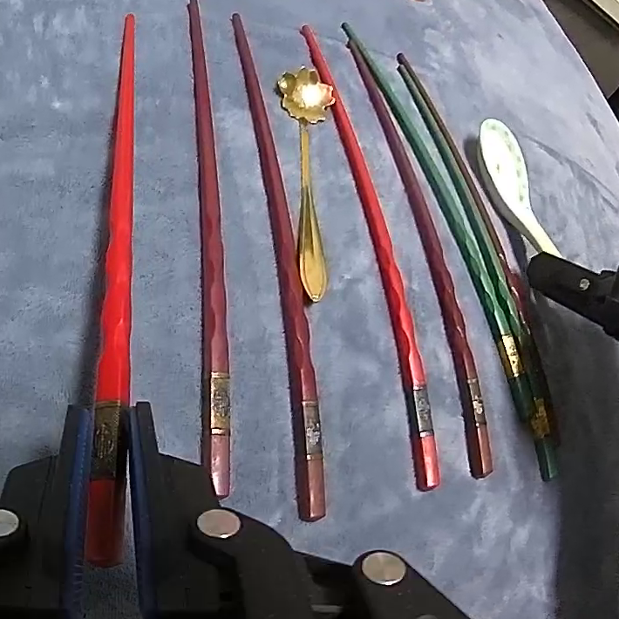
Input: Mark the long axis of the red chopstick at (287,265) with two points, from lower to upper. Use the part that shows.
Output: (312,521) and (234,13)
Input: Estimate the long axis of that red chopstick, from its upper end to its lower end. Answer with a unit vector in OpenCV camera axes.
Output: x=0.14, y=0.92, z=-0.36
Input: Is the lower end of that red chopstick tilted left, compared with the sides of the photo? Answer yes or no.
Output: no
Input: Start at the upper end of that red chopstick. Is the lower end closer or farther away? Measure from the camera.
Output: closer
